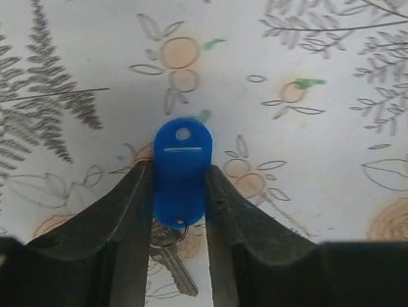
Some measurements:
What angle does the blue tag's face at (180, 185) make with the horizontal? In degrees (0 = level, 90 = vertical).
4 degrees
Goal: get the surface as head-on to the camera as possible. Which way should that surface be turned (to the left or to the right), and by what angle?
turn it 2 degrees to the left
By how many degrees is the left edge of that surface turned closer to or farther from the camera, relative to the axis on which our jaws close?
2 degrees closer to the camera
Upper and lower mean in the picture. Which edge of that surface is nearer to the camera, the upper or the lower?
the upper edge
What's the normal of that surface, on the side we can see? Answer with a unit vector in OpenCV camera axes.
(0.08, 0.43, -0.90)
